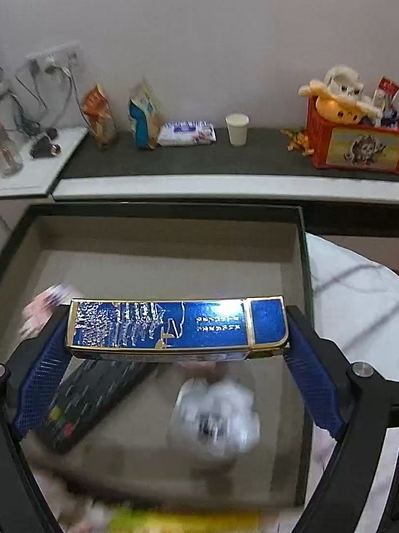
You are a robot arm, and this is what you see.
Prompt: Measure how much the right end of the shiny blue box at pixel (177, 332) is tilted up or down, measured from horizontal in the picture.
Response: Up by 1°.

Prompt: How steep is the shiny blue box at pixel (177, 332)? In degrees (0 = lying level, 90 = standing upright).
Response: 6°.

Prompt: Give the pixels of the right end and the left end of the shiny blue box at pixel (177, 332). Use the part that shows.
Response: (287, 326) and (67, 328)

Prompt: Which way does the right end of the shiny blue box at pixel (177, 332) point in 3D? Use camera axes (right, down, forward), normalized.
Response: x=1.00, y=-0.02, z=0.04

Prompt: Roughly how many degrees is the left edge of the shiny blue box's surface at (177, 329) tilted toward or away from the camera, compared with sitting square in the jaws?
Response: Away by 3°.

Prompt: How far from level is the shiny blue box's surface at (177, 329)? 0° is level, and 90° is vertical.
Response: 6°.

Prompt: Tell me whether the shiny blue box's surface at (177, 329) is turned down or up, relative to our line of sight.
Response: Up.

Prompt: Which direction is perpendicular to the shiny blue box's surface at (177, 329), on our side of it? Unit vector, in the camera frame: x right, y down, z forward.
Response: x=0.02, y=-0.59, z=-0.81

